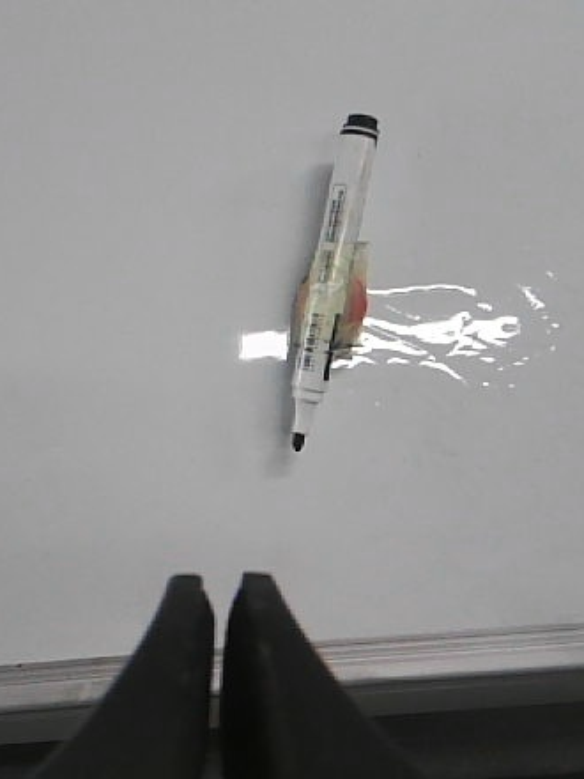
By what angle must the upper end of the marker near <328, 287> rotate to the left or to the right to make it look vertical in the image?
turn it left by 11 deg

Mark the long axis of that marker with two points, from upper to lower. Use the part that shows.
<361, 114> and <296, 450>

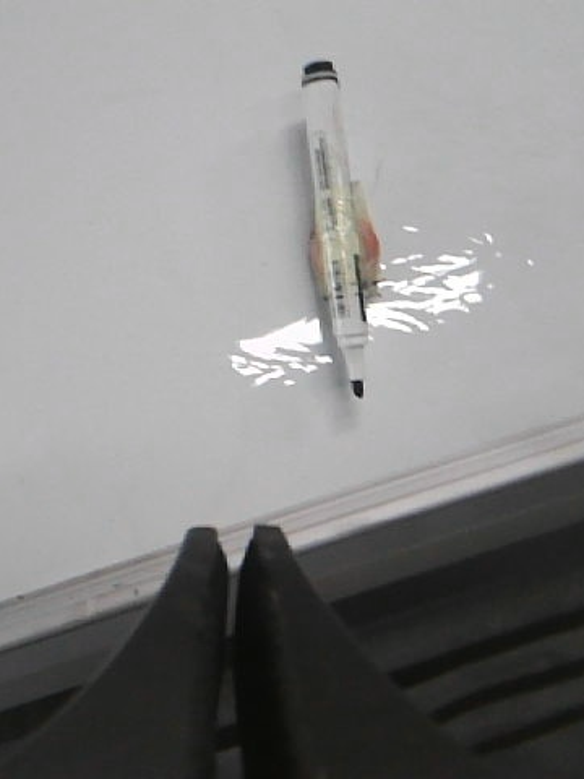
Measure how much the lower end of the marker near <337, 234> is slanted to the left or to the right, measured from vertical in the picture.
right by 7 deg

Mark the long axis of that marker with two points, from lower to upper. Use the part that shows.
<358, 397> and <314, 61>

